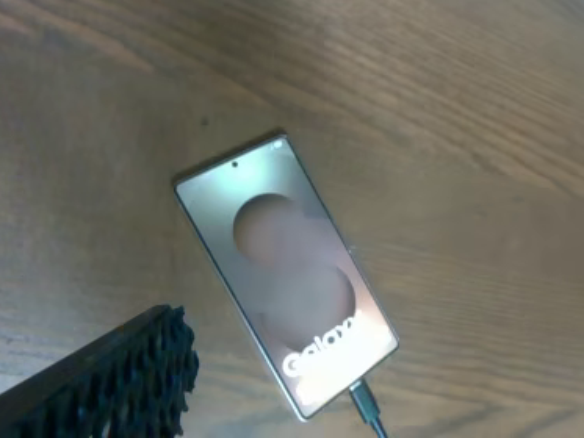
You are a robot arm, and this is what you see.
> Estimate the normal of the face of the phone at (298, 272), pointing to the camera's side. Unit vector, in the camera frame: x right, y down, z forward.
x=0.24, y=-0.10, z=-0.97
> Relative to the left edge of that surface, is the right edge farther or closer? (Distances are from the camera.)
farther
